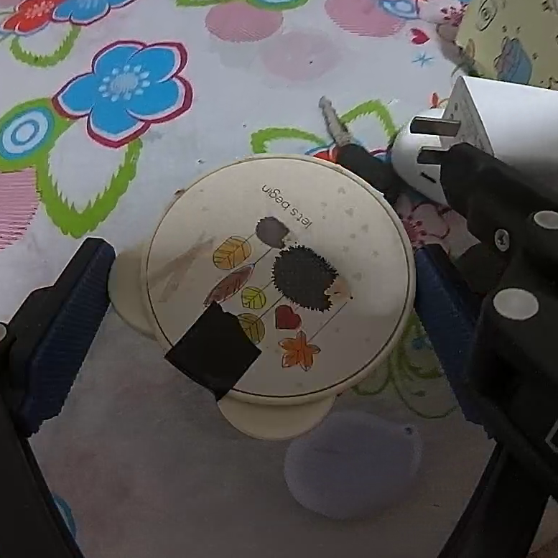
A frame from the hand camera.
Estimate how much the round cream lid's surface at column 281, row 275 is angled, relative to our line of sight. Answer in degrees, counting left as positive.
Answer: -3
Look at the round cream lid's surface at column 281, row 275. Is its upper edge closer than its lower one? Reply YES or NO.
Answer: NO
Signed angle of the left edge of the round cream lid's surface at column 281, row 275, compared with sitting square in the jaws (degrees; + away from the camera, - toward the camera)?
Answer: 0
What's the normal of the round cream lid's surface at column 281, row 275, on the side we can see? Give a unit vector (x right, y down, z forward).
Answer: (0.05, -0.34, -0.94)
